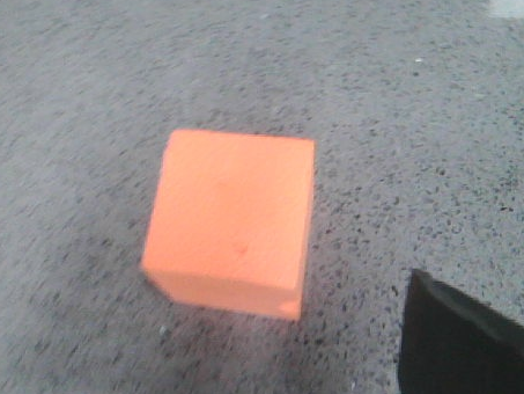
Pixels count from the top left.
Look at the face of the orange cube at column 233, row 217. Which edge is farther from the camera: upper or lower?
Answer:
upper
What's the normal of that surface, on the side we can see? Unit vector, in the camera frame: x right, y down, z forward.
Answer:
(-0.08, -0.36, -0.93)
